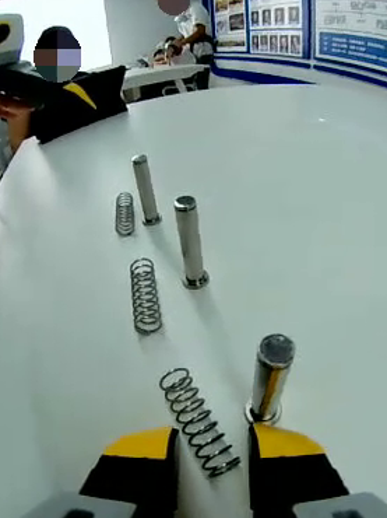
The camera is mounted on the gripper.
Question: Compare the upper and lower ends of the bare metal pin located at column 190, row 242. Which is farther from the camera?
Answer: lower

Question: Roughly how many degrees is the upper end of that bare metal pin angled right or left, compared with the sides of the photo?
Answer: 8° left

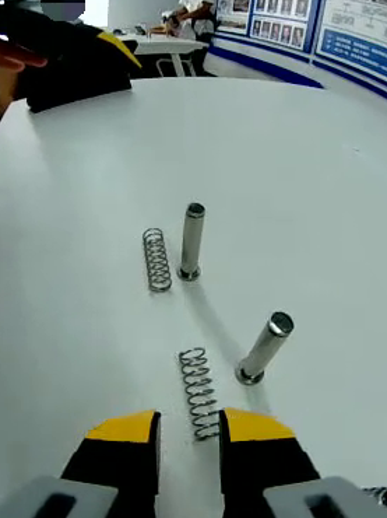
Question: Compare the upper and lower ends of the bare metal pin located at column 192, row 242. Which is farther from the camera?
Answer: lower

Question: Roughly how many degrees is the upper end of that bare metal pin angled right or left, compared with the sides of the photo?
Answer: 6° right

